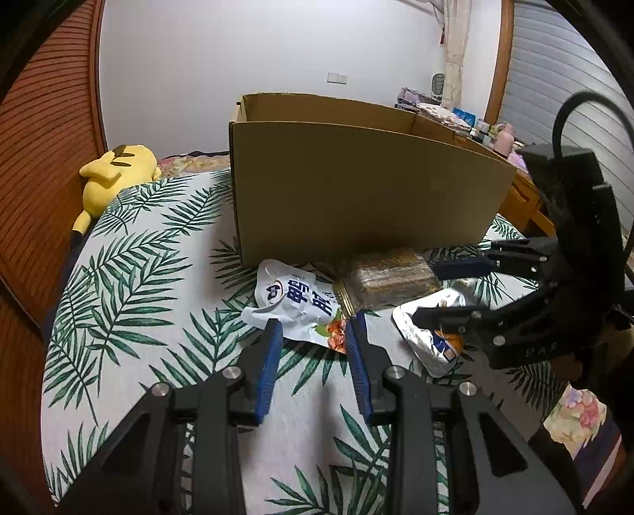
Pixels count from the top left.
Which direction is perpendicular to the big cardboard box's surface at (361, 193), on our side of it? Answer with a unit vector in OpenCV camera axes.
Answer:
[0.26, 0.70, -0.66]
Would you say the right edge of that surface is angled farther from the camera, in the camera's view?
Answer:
yes
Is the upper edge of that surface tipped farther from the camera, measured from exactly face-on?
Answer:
no
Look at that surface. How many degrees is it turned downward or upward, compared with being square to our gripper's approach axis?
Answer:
down by 32°
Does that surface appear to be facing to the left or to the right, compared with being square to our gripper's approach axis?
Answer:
right
